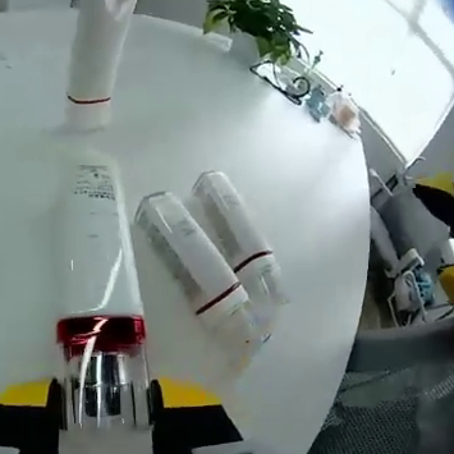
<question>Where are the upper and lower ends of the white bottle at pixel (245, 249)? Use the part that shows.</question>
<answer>(201, 174) and (281, 327)</answer>
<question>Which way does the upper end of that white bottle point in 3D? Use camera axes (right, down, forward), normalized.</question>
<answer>x=-0.48, y=-0.83, z=0.30</answer>
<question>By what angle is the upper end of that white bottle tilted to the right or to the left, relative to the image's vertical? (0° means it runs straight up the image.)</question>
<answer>left by 28°</answer>
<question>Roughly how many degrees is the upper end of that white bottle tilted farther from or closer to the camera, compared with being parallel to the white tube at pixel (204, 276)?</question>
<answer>farther by 9°</answer>
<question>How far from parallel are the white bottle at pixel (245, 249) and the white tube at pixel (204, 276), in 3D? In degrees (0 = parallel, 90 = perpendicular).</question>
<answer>12°</answer>
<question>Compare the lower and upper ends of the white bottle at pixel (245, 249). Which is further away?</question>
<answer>upper</answer>
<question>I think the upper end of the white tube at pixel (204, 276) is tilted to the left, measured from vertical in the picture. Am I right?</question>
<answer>yep</answer>
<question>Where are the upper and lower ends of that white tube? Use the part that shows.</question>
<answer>(146, 196) and (256, 359)</answer>
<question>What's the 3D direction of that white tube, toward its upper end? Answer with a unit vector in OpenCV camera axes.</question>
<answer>x=-0.61, y=-0.78, z=0.14</answer>
